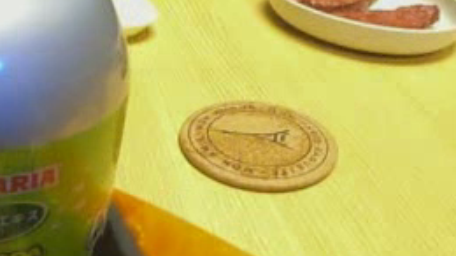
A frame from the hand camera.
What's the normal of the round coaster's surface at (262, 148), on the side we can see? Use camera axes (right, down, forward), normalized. [0.20, -0.82, -0.54]
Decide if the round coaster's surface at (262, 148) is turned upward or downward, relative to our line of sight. Up
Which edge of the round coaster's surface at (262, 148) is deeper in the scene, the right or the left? Right
